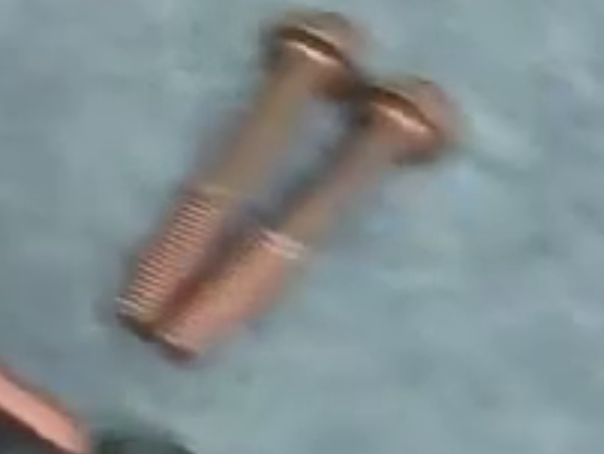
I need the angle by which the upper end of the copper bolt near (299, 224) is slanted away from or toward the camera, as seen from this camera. away from the camera by 30°
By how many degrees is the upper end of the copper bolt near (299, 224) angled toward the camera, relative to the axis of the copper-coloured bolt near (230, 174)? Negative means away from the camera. -3
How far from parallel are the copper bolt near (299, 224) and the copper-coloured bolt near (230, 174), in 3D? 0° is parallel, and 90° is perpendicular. 9°
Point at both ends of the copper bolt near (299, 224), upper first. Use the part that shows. (432, 85) and (174, 353)
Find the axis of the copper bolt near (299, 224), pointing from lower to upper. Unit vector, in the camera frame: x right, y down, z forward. [0.57, -0.65, 0.50]
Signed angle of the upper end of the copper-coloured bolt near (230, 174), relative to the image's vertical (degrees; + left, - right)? -35
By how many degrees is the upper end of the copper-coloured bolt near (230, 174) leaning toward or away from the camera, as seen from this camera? away from the camera by 28°
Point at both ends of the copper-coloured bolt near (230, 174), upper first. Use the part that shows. (342, 17) and (124, 323)
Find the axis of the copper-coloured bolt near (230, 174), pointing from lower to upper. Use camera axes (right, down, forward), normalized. [0.47, -0.76, 0.45]
